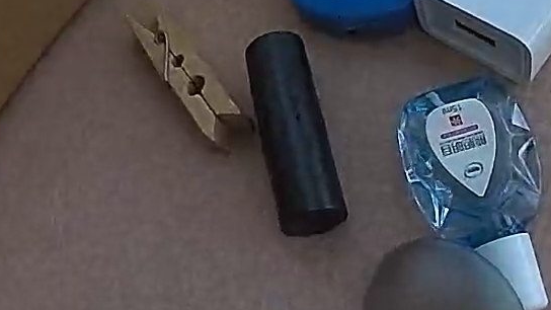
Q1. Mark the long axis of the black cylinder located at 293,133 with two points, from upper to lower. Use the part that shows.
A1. 274,31 and 315,234

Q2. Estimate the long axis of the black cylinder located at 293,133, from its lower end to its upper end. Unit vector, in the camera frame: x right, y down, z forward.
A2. [-0.18, -0.89, 0.42]

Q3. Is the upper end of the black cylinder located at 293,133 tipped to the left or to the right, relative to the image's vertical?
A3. left

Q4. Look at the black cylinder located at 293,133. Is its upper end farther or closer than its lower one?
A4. farther

